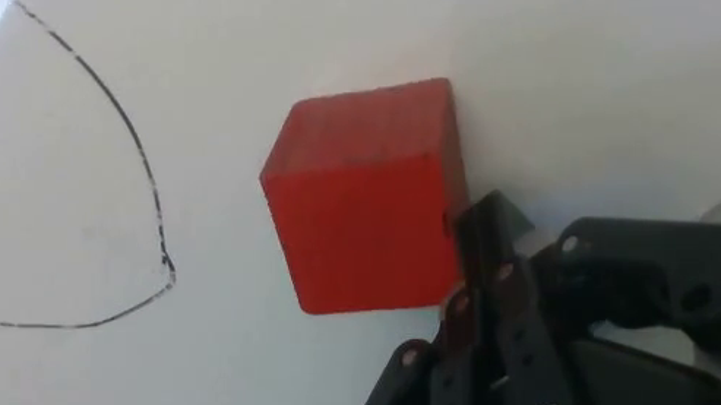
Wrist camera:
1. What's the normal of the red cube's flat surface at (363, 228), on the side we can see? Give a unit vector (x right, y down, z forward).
(-0.17, 0.49, -0.86)
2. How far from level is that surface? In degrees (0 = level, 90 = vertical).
3 deg.
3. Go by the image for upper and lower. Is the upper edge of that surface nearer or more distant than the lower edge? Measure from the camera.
Nearer.
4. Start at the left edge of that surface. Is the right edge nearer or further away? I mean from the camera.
Nearer.
